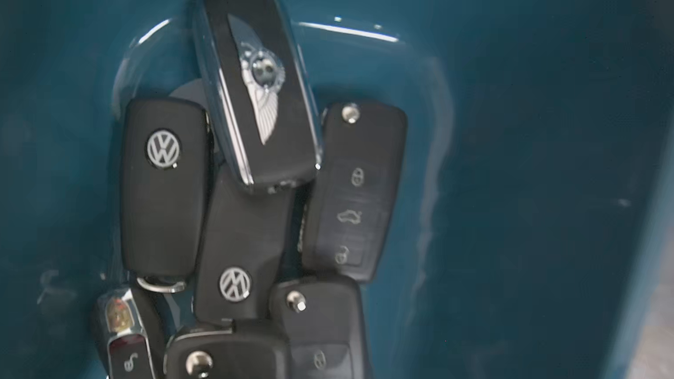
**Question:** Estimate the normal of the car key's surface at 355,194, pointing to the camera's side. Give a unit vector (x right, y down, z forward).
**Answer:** x=0.27, y=-0.16, z=-0.95

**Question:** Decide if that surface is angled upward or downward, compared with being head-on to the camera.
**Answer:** upward

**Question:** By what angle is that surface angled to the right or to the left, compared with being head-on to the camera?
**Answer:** 19 deg to the right

